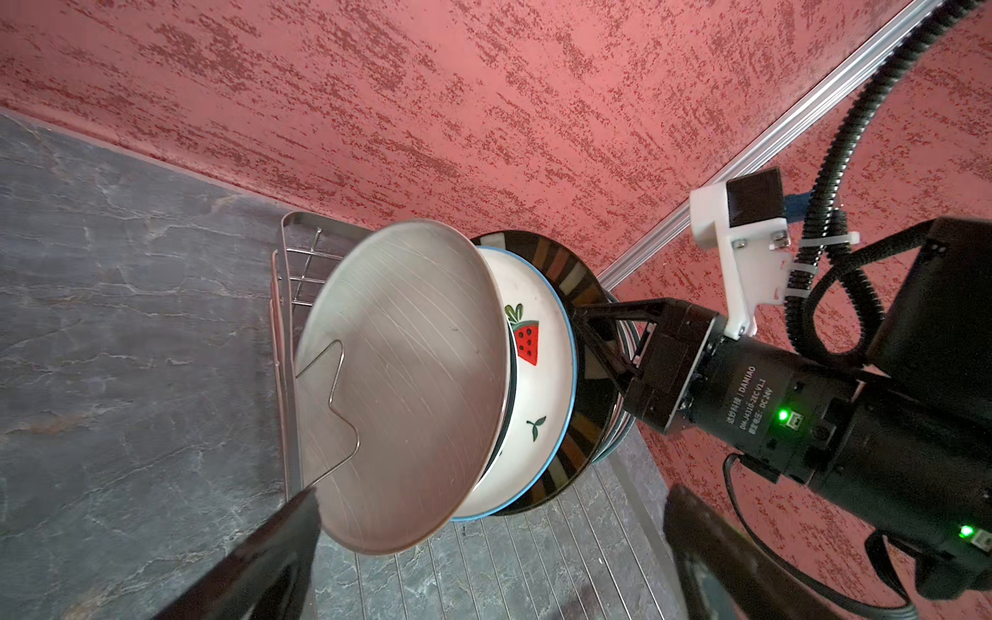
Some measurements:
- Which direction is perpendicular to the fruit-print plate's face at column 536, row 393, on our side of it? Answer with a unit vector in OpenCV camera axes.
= [-0.36, -0.30, -0.88]
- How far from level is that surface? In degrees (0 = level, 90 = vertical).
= 66 degrees
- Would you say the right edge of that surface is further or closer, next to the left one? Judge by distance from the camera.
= Closer
